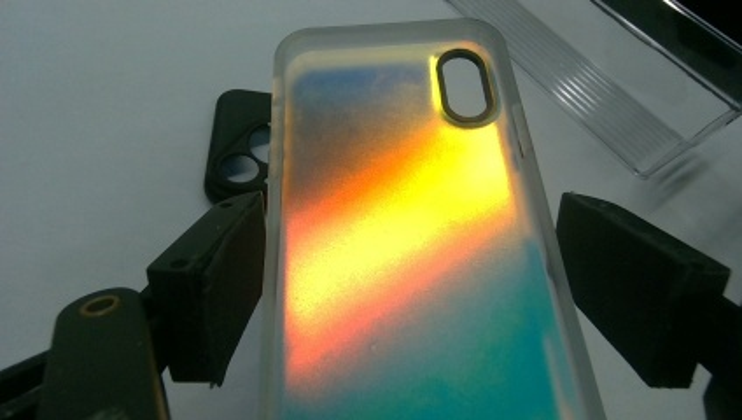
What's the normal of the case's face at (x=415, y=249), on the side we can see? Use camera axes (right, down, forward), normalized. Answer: x=-0.02, y=-0.42, z=-0.91
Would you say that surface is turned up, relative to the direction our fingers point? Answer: Yes
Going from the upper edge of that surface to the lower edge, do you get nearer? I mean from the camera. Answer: Yes
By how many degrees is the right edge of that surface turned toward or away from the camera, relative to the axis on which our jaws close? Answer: Toward by 1°
